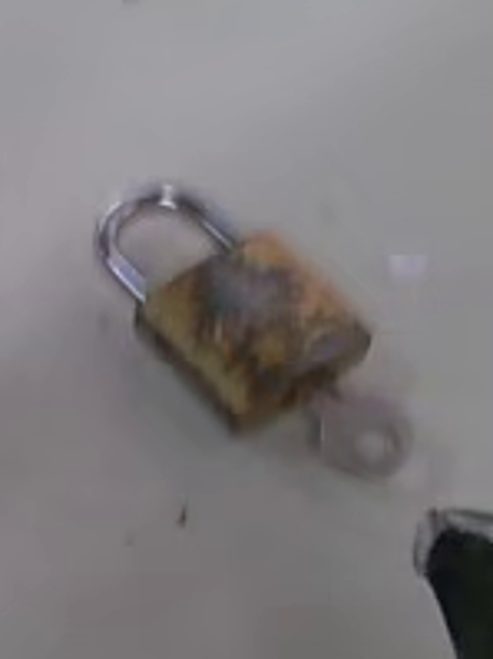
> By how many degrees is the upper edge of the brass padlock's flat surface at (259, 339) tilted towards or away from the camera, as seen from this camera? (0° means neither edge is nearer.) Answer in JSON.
{"direction": "away", "degrees": 27}
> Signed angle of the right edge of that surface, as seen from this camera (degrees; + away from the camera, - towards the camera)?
6
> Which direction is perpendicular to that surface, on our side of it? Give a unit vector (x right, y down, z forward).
[0.09, -0.47, -0.88]
